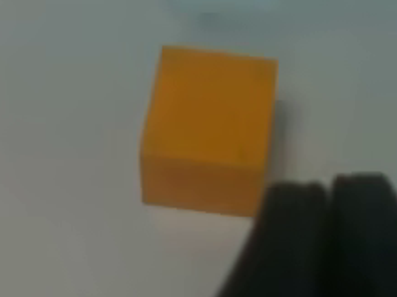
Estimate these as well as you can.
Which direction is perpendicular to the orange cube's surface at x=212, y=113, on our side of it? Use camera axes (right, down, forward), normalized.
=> x=-0.04, y=-0.45, z=-0.89
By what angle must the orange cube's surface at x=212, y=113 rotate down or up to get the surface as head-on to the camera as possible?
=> turn it down by 28 deg
